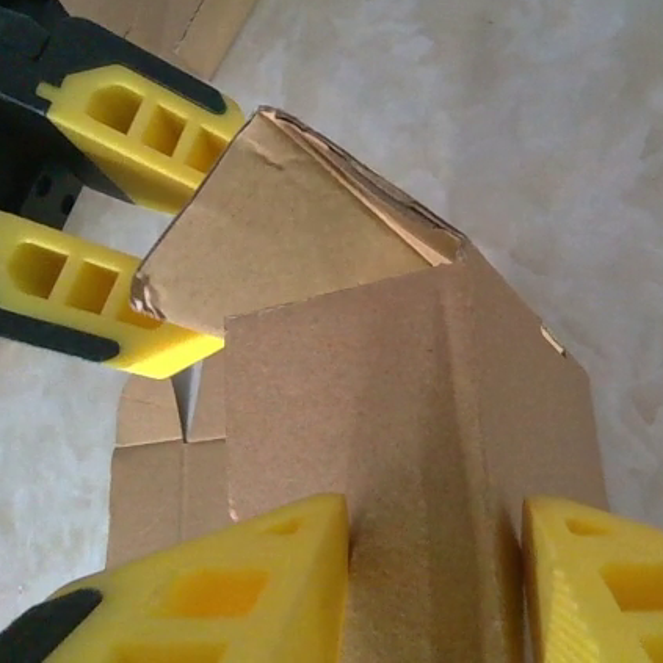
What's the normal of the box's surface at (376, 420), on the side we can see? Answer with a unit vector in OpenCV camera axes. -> [-0.58, -0.18, -0.80]
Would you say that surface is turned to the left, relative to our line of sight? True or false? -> True.
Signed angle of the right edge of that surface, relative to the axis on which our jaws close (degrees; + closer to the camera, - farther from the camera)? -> 26
